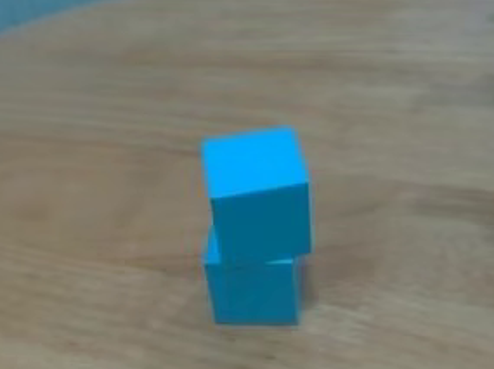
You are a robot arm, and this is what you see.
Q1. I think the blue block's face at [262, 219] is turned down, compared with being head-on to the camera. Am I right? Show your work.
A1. Normal (right, down, forward): [0.14, 0.59, -0.80]
Result: yes

